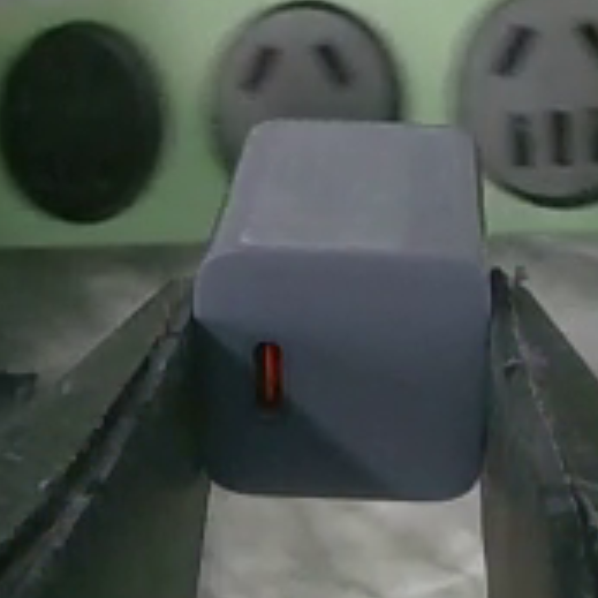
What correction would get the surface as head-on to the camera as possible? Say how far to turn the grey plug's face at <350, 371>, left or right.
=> Turn it 4 degrees right
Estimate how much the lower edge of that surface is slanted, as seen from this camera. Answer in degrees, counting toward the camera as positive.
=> -32
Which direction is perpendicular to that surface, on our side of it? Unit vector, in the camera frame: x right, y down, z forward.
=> [-0.10, 0.49, -0.87]
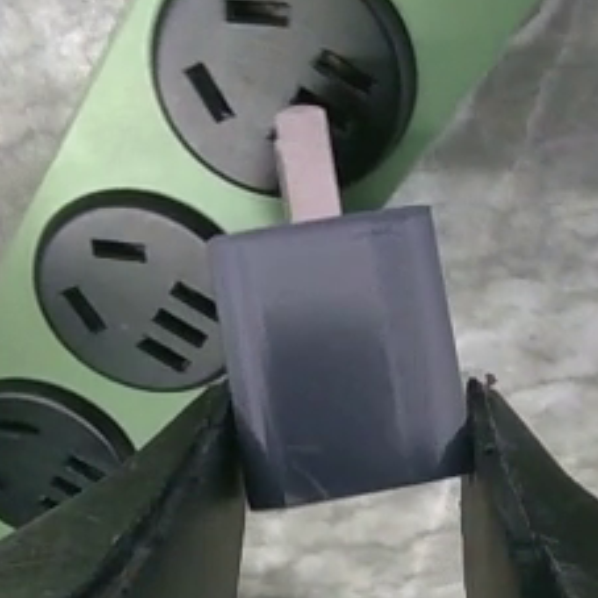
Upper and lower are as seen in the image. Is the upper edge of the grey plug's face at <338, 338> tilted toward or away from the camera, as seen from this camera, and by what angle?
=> 5 degrees away from the camera
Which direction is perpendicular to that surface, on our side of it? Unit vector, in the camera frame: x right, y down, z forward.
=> [-0.07, -0.13, -0.99]
